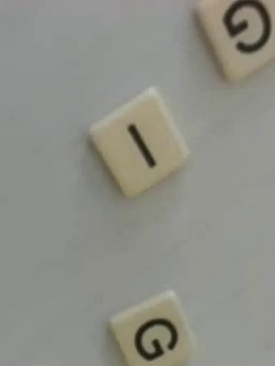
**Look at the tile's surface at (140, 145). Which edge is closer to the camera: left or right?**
left

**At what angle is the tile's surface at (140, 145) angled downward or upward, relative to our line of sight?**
6 degrees down

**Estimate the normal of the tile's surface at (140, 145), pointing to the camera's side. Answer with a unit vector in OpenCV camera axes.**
(0.20, 0.15, -0.97)

